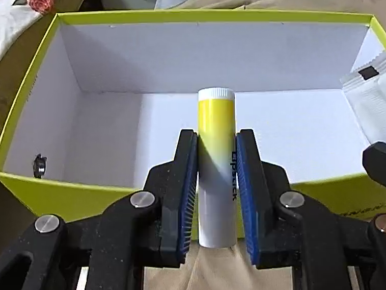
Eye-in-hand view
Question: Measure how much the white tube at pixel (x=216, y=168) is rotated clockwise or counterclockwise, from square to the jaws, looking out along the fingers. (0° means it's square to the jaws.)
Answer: 1 degree counterclockwise

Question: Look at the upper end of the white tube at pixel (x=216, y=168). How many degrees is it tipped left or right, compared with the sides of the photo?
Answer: 1 degree left

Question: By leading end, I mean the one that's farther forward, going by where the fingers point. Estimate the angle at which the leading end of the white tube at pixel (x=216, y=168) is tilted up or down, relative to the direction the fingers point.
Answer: 64 degrees up

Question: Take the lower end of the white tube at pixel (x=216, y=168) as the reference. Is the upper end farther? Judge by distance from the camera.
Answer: no

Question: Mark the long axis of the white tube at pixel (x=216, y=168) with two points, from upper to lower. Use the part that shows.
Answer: (x=215, y=88) and (x=217, y=247)

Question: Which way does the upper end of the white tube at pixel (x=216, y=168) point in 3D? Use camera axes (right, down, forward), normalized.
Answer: (-0.01, -1.00, -0.09)

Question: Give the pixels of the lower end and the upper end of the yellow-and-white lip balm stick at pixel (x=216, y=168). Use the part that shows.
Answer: (x=217, y=248) and (x=215, y=87)

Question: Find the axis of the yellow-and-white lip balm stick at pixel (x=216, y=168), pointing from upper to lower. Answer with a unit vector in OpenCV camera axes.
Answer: (0.01, 1.00, 0.09)

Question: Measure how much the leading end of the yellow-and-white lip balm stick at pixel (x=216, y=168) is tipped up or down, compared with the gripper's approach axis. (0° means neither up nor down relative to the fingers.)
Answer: 64 degrees up

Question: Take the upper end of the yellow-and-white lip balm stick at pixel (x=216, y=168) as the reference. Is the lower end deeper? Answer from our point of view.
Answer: yes

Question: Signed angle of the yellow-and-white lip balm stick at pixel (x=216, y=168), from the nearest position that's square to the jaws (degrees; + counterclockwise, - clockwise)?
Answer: 1

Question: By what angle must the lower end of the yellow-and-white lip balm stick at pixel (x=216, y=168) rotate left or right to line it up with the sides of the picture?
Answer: turn it 1 degree left

